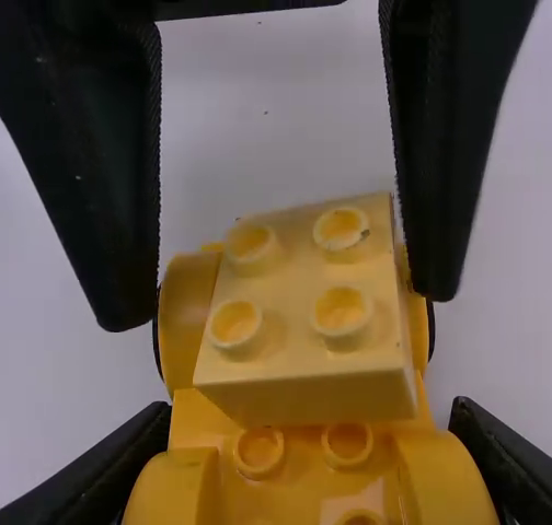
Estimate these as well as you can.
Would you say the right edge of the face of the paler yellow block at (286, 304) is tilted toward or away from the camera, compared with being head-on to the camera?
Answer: Toward
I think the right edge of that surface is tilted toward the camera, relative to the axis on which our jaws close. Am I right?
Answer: Yes
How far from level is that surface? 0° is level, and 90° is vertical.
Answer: 14°
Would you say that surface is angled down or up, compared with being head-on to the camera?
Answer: Up
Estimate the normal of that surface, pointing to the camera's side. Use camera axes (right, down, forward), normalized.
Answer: [-0.32, -0.57, -0.76]
